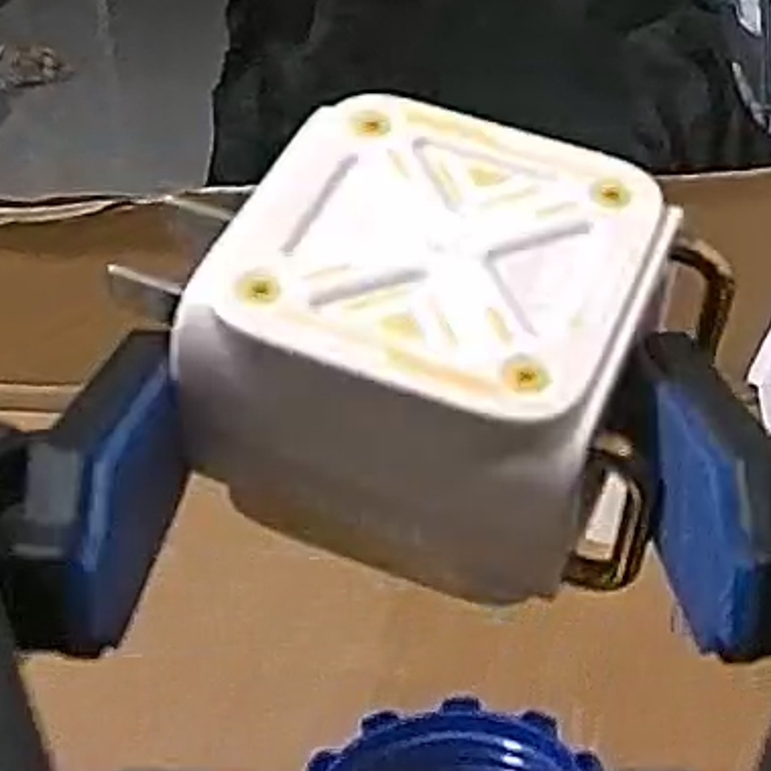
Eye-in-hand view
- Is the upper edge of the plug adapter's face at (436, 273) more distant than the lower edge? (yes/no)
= yes
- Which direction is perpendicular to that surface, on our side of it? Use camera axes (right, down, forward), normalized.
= x=0.01, y=-0.64, z=-0.77
